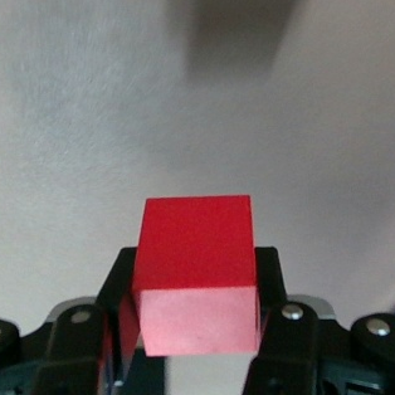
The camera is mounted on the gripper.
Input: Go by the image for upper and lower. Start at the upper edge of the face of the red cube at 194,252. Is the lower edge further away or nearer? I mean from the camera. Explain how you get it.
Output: Normal (right, down, forward): [-0.08, -0.74, -0.67]
Result: Nearer
